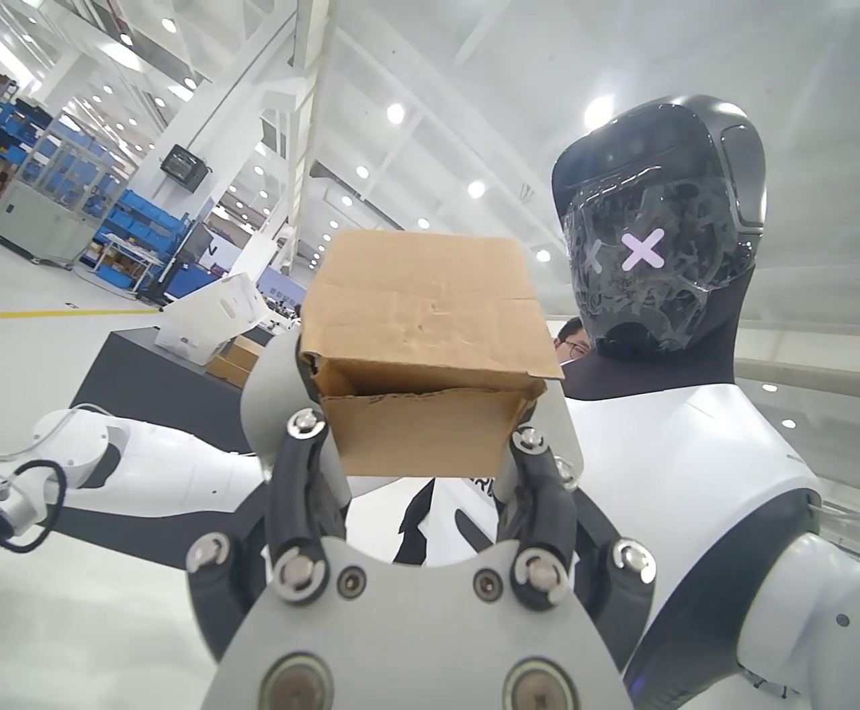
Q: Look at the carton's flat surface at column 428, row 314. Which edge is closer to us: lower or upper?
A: Lower
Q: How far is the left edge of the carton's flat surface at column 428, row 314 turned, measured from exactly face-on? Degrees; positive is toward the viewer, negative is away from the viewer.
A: 6
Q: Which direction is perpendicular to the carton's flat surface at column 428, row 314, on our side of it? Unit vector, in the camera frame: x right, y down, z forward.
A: [0.07, -0.64, -0.77]
